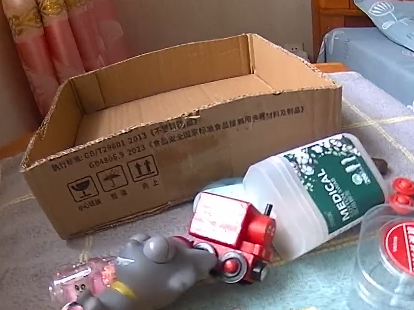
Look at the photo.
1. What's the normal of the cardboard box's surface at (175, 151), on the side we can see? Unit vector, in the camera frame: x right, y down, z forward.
(0.22, 0.48, -0.85)
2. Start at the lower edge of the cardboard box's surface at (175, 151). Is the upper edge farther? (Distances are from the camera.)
no
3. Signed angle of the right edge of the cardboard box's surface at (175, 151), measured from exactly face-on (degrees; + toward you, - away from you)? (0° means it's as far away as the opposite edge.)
-10
